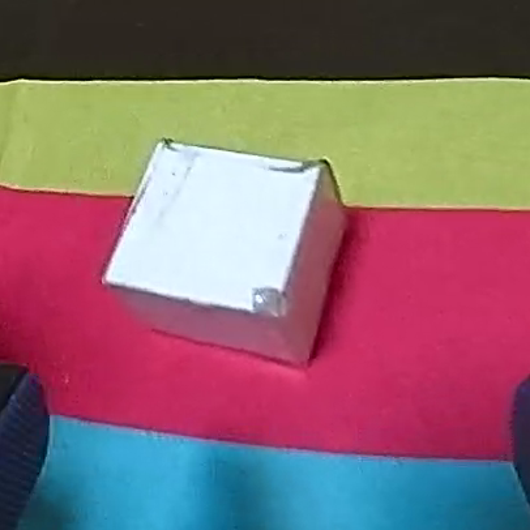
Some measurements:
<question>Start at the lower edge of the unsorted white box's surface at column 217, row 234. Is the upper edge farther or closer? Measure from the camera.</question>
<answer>Farther</answer>
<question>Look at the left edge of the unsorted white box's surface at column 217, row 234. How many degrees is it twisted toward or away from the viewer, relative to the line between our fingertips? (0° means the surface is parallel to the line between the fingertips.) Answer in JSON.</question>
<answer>{"direction": "away", "degrees": 13}</answer>
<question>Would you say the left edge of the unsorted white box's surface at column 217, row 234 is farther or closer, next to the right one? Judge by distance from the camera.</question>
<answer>Farther</answer>
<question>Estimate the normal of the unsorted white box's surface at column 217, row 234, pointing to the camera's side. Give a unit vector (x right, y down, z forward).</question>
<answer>(-0.25, -0.41, -0.88)</answer>
